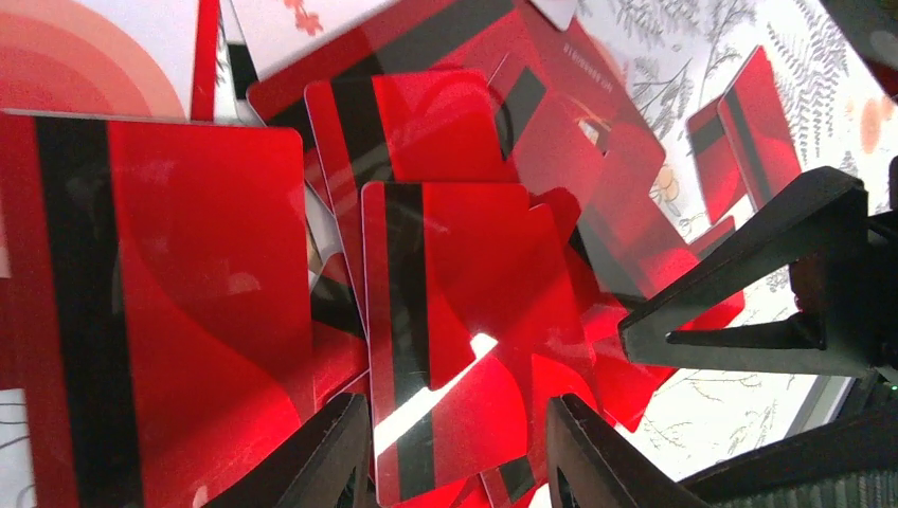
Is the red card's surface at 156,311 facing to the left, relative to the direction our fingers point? no
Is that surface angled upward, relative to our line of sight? no
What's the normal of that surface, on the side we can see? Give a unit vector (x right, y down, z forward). x=0.48, y=0.09, z=-0.87
